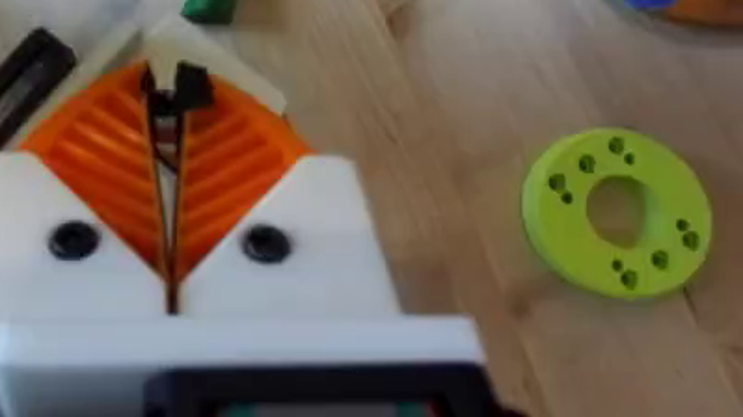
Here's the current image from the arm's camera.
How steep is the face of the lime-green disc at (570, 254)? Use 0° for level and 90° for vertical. 0°
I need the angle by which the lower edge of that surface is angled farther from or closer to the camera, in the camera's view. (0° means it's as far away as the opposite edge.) 3° closer to the camera
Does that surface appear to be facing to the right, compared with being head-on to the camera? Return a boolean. True
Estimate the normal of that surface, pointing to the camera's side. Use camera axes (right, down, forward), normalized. [0.22, -0.09, -0.97]
